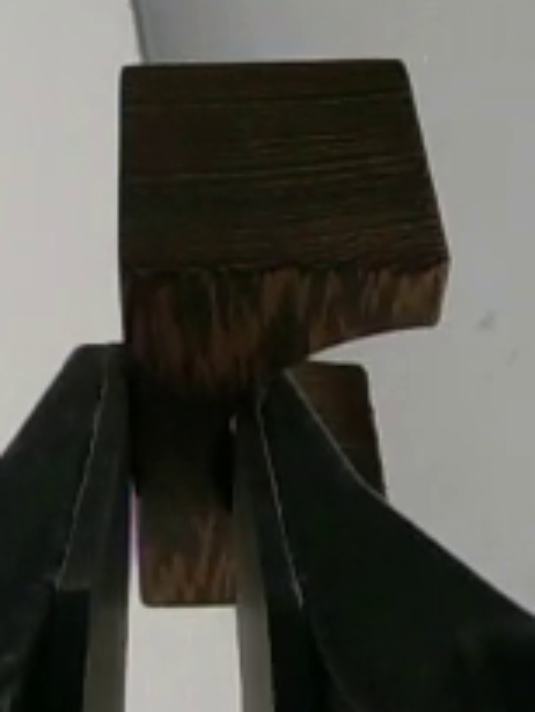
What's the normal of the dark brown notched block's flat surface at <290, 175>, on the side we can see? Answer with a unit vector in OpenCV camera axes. (-0.01, -0.63, -0.78)
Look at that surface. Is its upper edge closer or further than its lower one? further
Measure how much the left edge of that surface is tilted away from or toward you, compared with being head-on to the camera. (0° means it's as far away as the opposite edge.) 0 degrees
